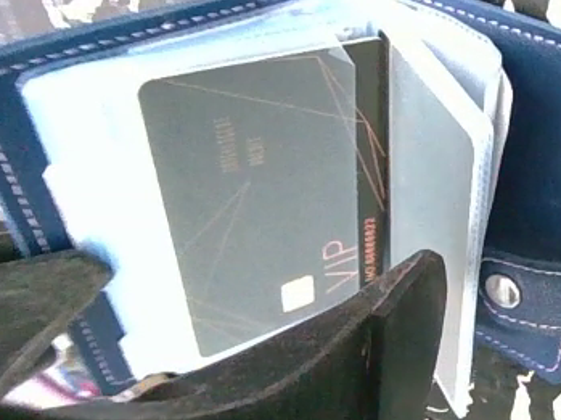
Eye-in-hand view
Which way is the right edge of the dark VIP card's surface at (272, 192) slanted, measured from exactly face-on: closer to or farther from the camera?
farther
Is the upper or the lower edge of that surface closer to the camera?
upper
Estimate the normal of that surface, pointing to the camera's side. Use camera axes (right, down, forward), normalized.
(0.42, 0.49, -0.77)
